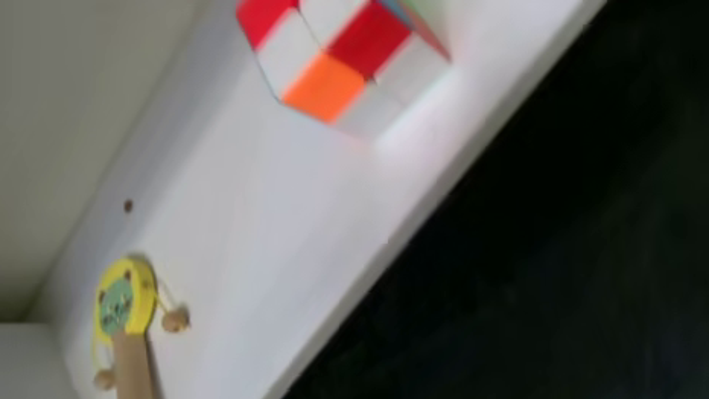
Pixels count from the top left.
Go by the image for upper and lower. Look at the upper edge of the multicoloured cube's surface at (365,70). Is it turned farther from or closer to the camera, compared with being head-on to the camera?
Closer.
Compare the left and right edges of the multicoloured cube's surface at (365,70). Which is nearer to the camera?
Left.
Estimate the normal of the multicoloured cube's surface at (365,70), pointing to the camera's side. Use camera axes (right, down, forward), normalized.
[0.37, 0.71, -0.60]
